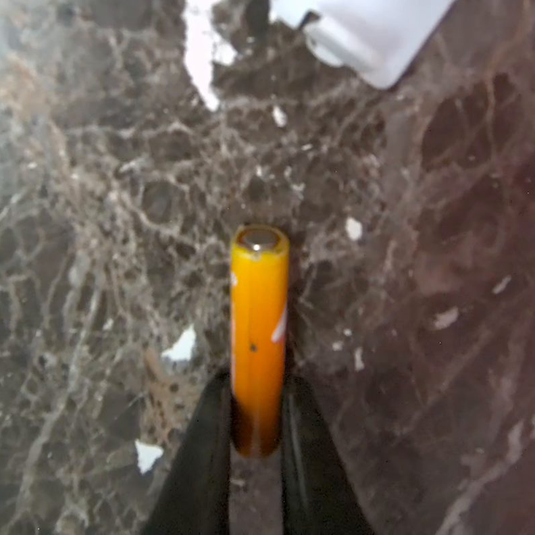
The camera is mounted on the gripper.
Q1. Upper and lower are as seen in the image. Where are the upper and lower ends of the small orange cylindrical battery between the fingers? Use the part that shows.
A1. (259,225) and (256,456)

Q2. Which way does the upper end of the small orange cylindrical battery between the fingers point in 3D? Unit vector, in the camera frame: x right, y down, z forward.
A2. [0.02, -0.85, -0.53]

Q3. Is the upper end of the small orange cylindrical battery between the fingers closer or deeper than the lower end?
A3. Closer.

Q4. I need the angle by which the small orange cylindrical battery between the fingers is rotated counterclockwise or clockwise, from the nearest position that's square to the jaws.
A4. 0°.

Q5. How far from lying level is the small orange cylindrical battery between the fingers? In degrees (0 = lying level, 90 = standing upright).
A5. 1°.

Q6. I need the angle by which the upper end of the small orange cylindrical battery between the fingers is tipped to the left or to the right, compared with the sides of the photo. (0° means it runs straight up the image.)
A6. Right by 1°.

